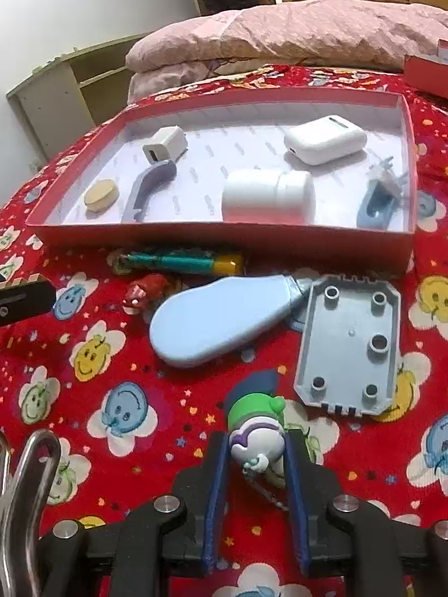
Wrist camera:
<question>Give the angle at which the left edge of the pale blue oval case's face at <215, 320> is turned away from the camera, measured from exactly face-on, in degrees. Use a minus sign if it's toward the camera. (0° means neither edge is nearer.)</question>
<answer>17</answer>
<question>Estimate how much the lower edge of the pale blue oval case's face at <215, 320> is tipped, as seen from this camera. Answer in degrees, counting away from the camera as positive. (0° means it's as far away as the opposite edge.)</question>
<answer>-29</answer>
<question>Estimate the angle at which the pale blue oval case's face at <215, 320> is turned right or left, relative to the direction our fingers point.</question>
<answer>11 degrees left</answer>
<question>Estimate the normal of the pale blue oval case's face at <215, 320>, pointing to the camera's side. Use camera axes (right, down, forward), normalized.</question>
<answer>[-0.24, -0.53, -0.81]</answer>
